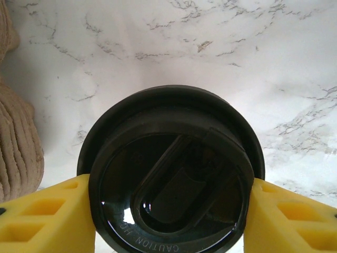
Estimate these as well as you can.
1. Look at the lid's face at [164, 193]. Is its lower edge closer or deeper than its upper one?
Deeper.
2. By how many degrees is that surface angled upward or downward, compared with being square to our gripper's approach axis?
Up by 20 degrees.
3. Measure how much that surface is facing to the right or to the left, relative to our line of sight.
Left by 3 degrees.
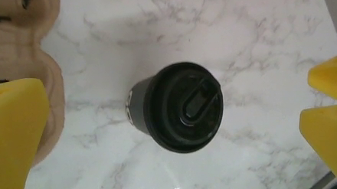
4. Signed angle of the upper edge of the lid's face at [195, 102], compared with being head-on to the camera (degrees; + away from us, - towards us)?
-3
